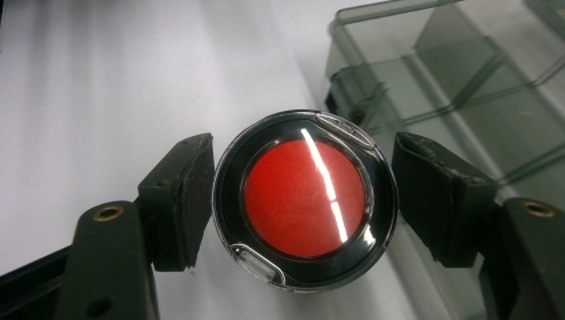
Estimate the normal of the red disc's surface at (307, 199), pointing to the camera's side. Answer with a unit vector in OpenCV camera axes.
[-0.02, -0.26, -0.96]
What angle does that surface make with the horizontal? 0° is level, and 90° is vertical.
12 degrees
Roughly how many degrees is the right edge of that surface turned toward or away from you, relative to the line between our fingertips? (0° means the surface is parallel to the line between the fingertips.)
toward me by 2 degrees
